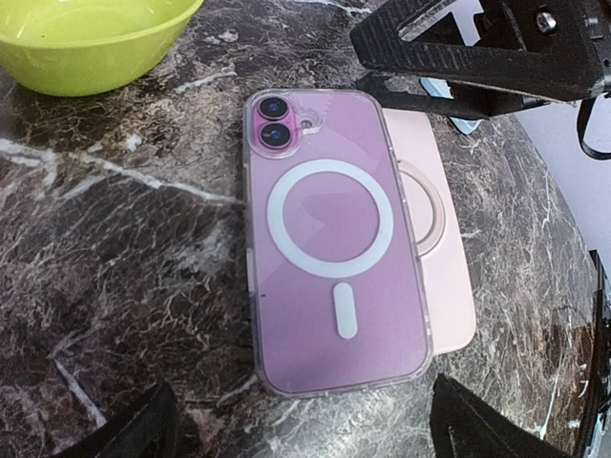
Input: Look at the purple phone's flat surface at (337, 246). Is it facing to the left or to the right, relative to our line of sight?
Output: to the right
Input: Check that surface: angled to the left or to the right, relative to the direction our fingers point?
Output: to the right
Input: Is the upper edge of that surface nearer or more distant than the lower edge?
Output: more distant
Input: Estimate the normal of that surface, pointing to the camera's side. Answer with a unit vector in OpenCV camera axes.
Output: (0.16, -0.35, -0.92)
